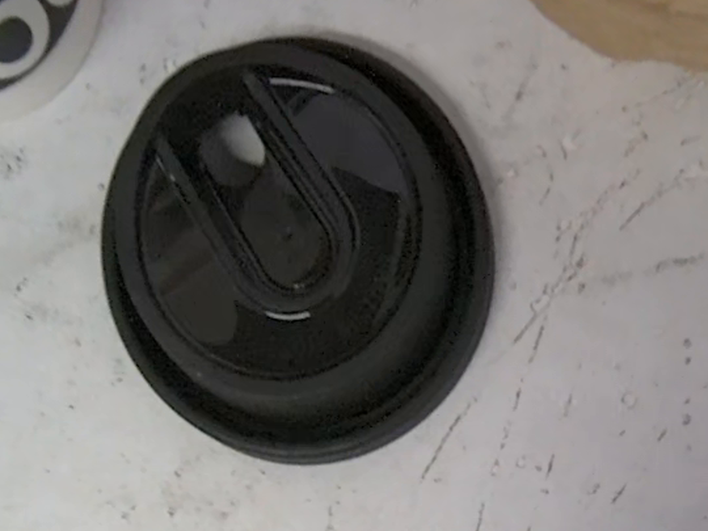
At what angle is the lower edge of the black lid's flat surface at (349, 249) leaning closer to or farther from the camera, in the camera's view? 20 degrees closer to the camera
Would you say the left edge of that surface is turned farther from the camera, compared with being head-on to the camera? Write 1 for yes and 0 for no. 1
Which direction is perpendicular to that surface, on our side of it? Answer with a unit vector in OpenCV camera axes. [-0.21, -0.32, -0.92]
